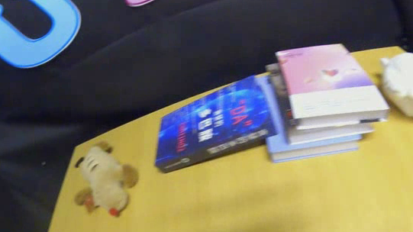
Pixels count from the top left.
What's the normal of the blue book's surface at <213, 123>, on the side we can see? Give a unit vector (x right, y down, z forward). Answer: (-0.54, -0.65, -0.54)
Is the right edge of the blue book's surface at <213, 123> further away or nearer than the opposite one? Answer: nearer
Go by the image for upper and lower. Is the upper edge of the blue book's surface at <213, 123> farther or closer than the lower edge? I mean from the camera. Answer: farther
